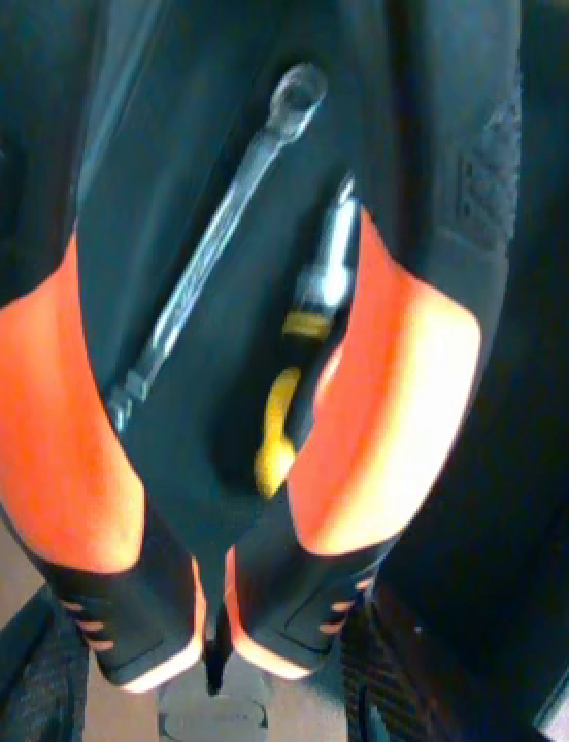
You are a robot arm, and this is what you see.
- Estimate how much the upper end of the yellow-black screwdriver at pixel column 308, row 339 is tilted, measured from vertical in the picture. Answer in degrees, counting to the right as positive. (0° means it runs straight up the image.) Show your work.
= Ends: upper column 355, row 177; lower column 263, row 495
Result: 16
